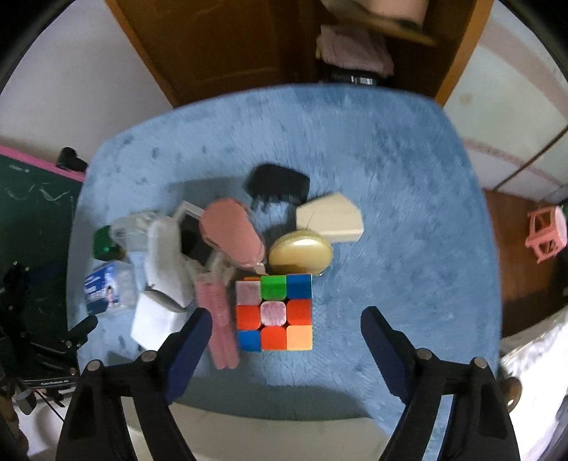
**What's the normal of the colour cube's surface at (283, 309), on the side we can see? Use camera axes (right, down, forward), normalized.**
(-0.10, -0.29, -0.95)

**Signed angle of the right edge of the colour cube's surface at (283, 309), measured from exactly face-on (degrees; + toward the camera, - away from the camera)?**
6

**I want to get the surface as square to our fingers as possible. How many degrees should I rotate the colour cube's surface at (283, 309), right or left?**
Turn it 6 deg right

